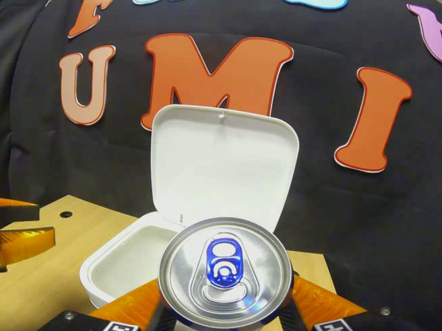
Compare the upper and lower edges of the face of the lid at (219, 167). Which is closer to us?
upper
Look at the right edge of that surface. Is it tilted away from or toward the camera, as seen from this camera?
toward
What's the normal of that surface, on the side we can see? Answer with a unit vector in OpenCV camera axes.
x=-0.29, y=0.29, z=-0.91
